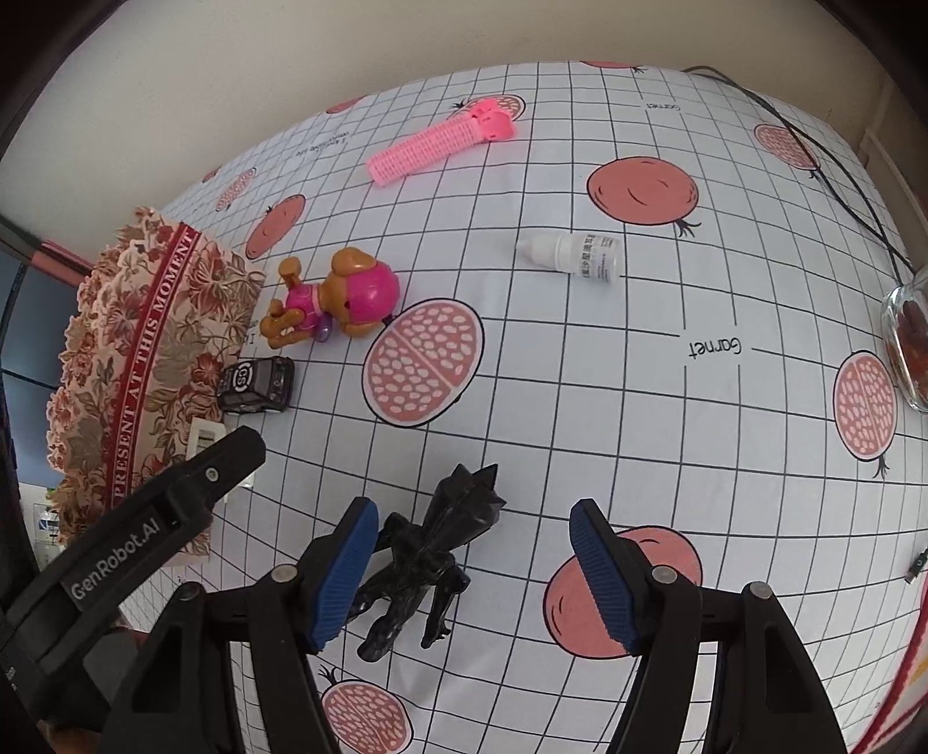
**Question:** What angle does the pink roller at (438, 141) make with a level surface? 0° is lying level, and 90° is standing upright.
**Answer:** 2 degrees

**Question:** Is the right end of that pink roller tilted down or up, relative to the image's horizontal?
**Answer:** up

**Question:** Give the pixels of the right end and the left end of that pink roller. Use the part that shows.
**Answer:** (509, 112) and (371, 177)

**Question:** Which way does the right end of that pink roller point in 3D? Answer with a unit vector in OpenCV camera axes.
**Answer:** [0.89, -0.41, -0.20]

